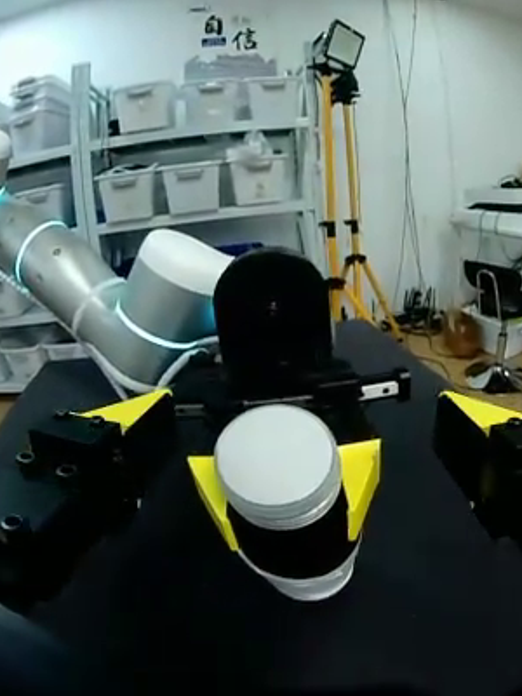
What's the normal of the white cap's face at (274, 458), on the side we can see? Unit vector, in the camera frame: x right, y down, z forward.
(-0.15, -0.58, -0.80)

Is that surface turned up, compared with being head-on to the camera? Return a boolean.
True

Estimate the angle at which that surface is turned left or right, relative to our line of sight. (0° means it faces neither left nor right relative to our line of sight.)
8° left

